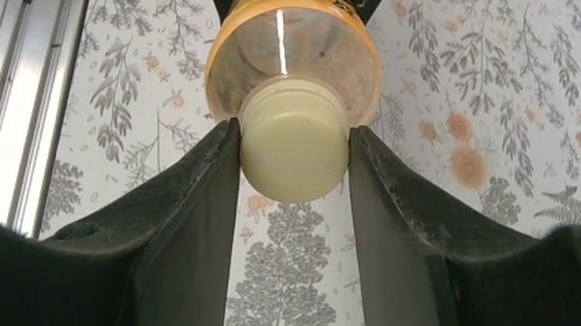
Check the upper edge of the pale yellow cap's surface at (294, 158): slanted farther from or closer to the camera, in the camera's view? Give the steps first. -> Normal (right, down, forward): x=0.01, y=0.49, z=-0.87
Result: Closer to the camera.
